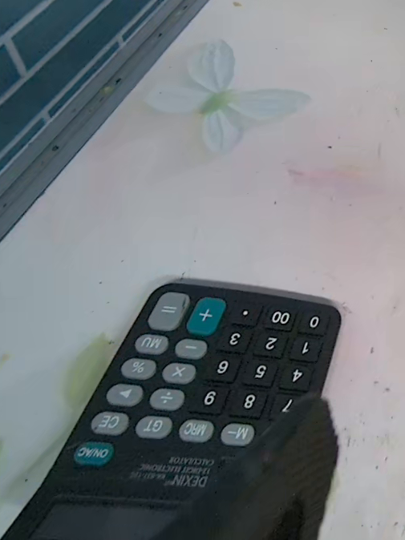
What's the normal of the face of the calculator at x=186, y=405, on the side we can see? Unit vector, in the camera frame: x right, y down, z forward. (-0.13, -0.53, -0.84)
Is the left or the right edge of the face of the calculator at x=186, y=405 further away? left
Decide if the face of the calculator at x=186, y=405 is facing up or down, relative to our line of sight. up
